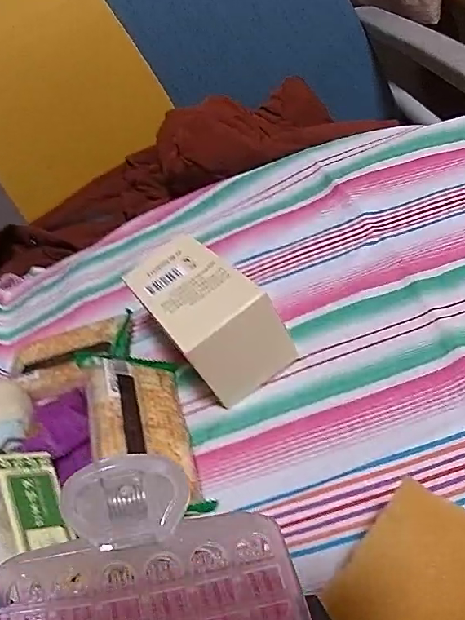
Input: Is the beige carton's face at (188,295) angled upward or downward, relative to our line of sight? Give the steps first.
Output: Normal (right, down, forward): x=-0.38, y=-0.67, z=-0.63
Result: up
